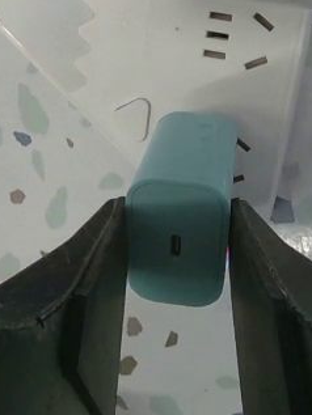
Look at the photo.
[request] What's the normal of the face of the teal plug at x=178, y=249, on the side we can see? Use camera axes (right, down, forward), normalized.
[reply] x=-0.15, y=0.51, z=-0.85
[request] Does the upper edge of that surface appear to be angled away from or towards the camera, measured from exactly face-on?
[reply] towards
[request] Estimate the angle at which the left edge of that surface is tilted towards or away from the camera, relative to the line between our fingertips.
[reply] 6 deg away
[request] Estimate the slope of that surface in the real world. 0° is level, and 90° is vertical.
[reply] 22 deg
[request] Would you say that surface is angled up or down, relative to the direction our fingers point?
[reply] up
